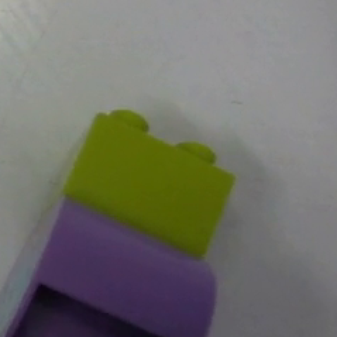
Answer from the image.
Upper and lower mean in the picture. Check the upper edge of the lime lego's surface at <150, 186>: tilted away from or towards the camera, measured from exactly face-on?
away from the camera
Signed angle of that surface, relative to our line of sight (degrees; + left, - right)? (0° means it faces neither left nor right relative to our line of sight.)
-5
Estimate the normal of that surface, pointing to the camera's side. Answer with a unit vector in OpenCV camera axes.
(0.11, -0.24, -0.96)
